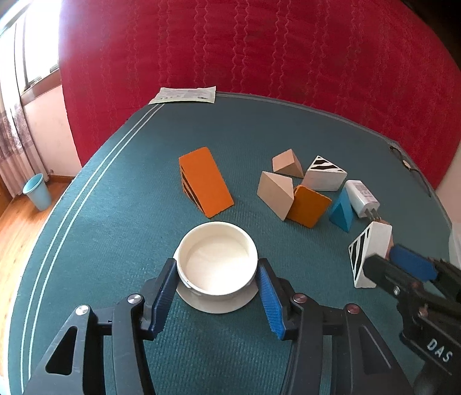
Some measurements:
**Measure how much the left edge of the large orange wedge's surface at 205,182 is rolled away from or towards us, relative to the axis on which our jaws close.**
towards by 21 deg

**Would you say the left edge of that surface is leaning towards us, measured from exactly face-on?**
yes

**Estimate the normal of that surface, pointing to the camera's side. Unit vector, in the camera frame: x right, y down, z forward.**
(0.43, -0.03, -0.90)

